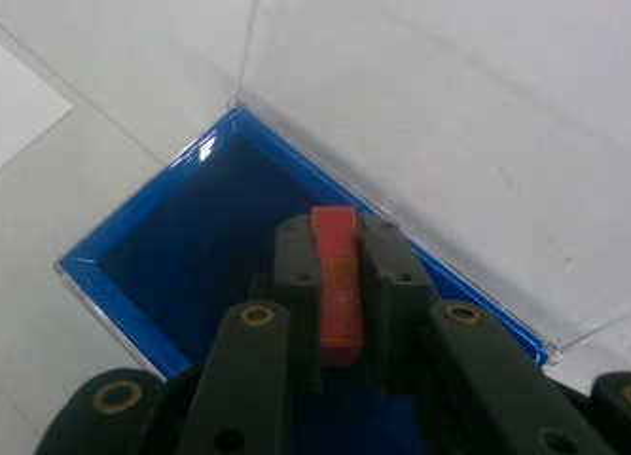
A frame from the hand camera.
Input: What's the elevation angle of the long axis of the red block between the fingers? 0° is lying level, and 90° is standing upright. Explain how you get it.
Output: Ends: lower 344,365; upper 333,206
Axis, upper to lower (right, down, forward): x=0.04, y=0.89, z=-0.46
Up: x=0.05, y=-0.35, z=-0.94
Result: 7°
